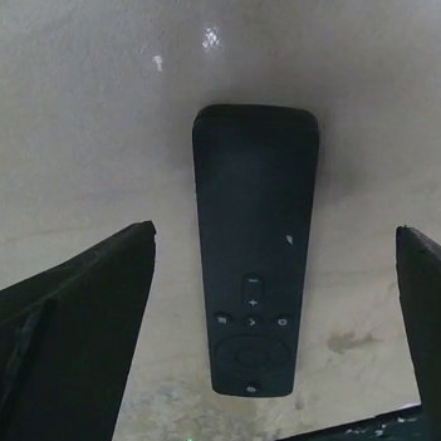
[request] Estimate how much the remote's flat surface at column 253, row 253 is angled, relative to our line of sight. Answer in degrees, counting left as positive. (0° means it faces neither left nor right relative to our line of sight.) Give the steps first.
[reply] Normal (right, down, forward): x=-0.15, y=0.67, z=-0.72
Result: 8
